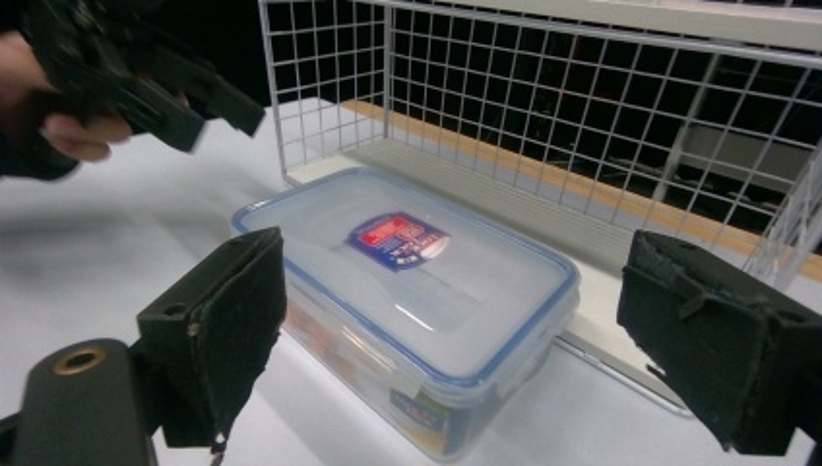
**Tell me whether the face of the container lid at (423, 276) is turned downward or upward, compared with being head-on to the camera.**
Up

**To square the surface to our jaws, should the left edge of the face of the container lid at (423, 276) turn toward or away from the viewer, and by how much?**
Turn it away from the viewer by 2°

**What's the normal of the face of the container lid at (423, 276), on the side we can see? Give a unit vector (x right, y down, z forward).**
(0.04, -0.83, -0.55)

